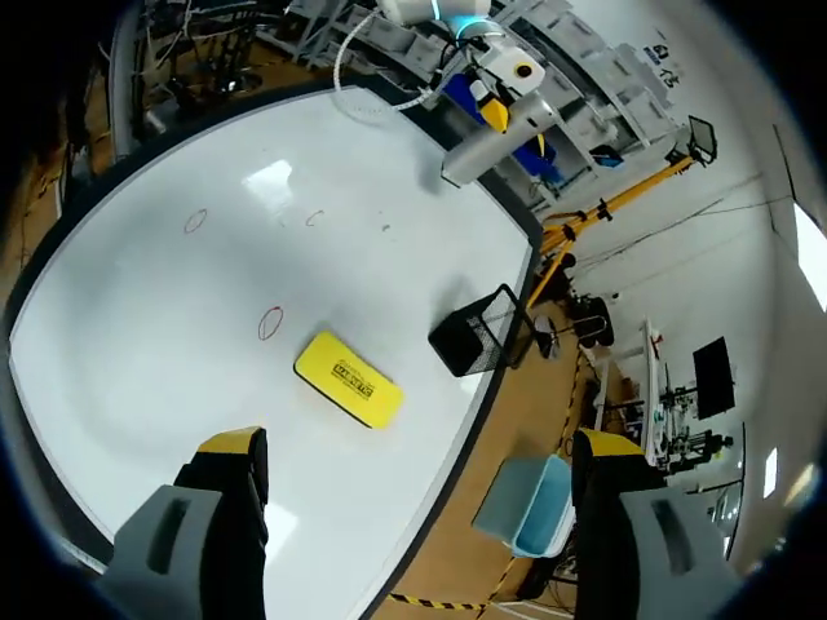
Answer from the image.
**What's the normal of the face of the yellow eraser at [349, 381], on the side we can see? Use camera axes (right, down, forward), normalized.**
(0.52, -0.31, -0.80)

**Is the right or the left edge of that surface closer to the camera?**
The left edge.

